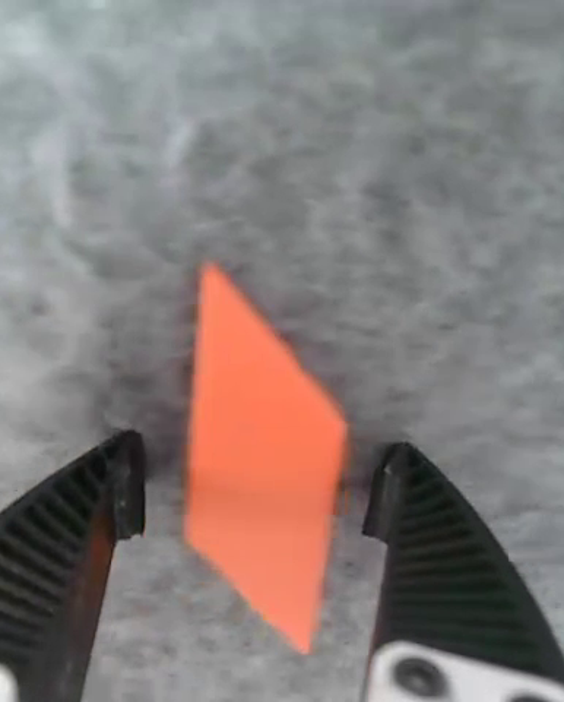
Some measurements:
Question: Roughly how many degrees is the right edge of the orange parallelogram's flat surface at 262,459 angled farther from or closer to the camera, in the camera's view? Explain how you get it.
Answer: Normal (right, down, forward): x=0.09, y=0.30, z=-0.95
Result: 4° farther

